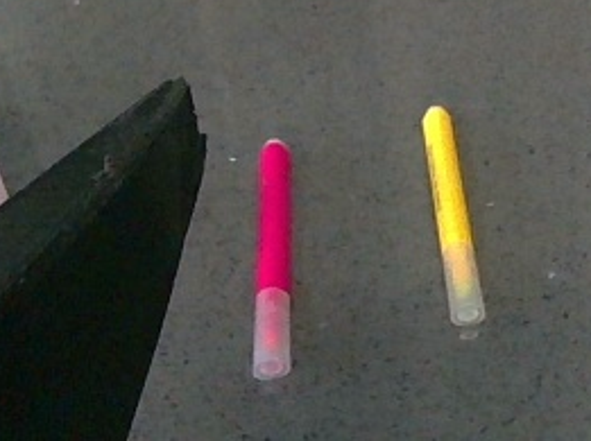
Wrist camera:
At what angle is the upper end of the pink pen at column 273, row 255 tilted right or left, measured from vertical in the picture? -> Right by 1 deg
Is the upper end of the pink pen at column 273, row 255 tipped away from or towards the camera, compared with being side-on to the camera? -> Away from the camera
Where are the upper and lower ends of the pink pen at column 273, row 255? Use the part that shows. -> column 275, row 141 and column 271, row 379
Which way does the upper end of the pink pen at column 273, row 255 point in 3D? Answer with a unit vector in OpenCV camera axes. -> [-0.03, -0.76, 0.65]
